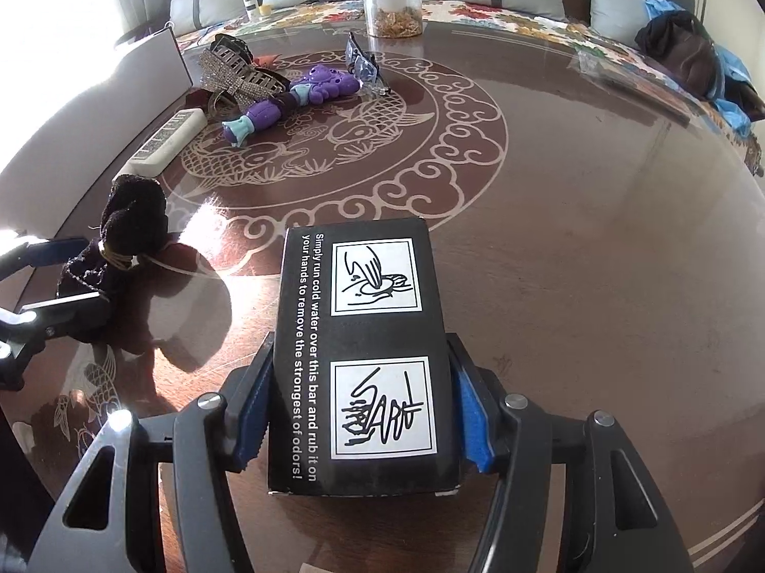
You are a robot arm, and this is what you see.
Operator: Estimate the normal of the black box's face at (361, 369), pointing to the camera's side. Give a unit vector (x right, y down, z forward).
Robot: [-0.01, -0.49, -0.87]
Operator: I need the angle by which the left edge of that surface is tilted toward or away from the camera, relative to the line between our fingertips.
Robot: 4° away from the camera.
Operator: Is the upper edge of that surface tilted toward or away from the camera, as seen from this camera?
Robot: Away from the camera.
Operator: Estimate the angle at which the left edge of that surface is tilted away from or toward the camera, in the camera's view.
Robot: 4° away from the camera.
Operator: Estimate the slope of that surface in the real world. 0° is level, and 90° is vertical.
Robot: 2°.
